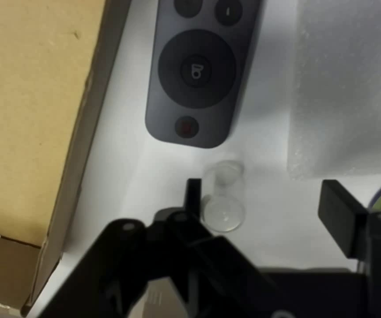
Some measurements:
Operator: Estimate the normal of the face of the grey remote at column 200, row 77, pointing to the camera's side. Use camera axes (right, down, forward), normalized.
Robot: [-0.01, 0.45, -0.89]
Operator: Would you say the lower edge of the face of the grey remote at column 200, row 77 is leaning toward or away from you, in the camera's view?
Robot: Away from me
